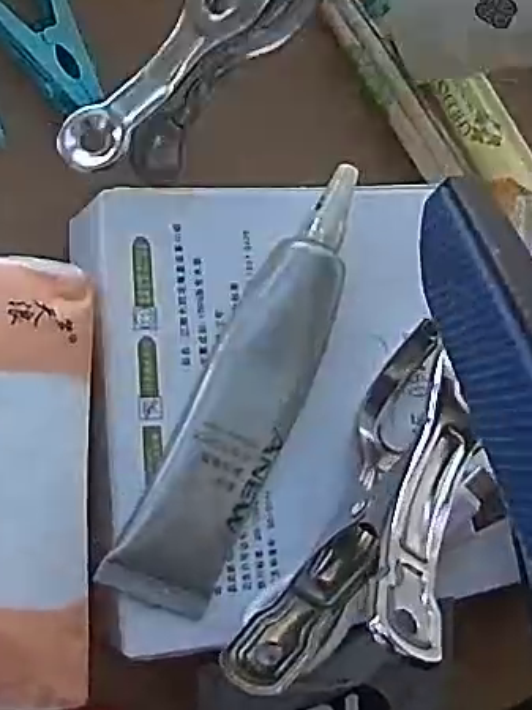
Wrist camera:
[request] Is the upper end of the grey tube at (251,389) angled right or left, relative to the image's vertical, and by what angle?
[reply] right by 25 degrees
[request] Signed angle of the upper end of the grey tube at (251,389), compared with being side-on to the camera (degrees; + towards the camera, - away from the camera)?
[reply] -6
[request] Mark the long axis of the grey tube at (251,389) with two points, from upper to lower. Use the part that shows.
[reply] (349,166) and (143,605)
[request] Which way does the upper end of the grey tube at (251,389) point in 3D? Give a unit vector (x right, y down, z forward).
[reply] x=0.40, y=-0.91, z=0.13
